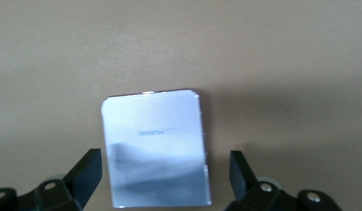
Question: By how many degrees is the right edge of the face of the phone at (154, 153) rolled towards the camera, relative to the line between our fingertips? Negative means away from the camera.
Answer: 6

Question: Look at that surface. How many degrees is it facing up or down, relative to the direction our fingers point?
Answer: 7 degrees up

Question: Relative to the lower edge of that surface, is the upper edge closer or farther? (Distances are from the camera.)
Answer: closer

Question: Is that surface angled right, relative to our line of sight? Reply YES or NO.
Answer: NO

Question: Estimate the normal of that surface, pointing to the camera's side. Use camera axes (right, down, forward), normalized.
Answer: (-0.11, 0.13, -0.99)

